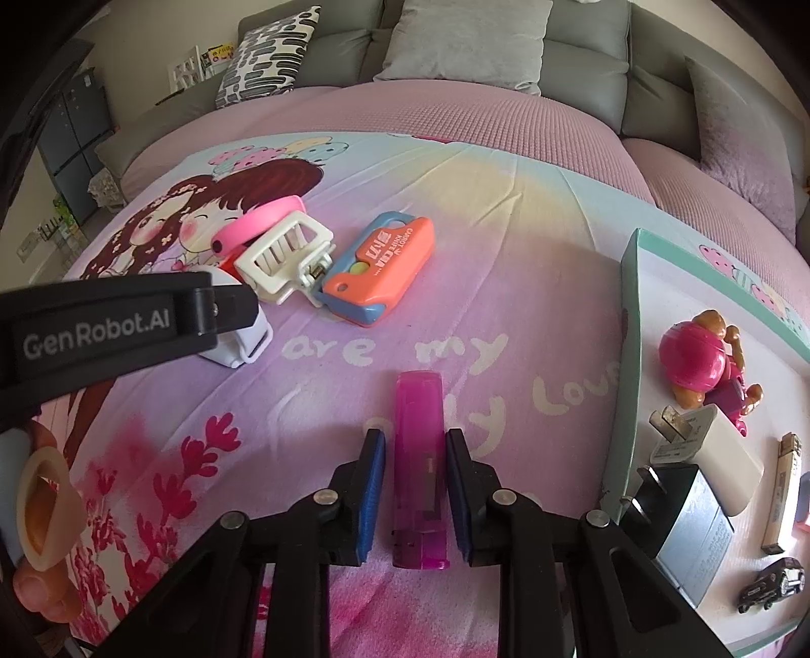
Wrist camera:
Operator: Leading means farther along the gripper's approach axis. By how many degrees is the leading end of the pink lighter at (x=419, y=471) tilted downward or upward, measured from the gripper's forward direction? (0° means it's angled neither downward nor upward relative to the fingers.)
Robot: 46 deg up
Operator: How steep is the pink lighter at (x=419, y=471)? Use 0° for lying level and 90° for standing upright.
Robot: 1 deg
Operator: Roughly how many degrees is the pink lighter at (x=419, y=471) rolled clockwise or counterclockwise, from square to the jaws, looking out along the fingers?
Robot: 2 deg CW
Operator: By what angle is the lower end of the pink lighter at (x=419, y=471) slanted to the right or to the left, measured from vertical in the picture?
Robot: 1 deg left
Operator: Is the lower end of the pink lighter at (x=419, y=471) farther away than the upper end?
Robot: no
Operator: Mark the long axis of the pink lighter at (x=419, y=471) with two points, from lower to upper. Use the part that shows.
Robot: (x=417, y=570) and (x=420, y=371)
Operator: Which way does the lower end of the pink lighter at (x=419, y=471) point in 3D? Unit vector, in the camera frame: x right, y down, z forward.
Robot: x=-0.03, y=0.82, z=-0.57
